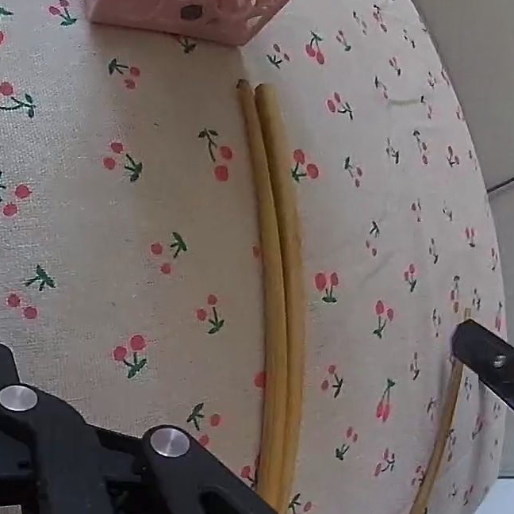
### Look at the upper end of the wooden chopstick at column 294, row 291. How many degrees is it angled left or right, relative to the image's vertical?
3 degrees left

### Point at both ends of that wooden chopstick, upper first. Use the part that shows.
column 262, row 84 and column 282, row 501

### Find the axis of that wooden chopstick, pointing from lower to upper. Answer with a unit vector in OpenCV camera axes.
(-0.11, -0.99, 0.11)

